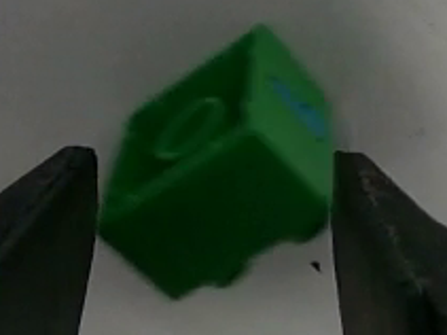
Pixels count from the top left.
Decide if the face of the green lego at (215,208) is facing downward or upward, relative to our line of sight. Downward.
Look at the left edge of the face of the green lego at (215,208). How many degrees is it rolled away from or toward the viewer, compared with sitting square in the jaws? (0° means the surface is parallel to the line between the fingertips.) Away from the viewer by 3 degrees.
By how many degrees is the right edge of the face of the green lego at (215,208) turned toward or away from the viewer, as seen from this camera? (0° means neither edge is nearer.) Toward the viewer by 7 degrees.
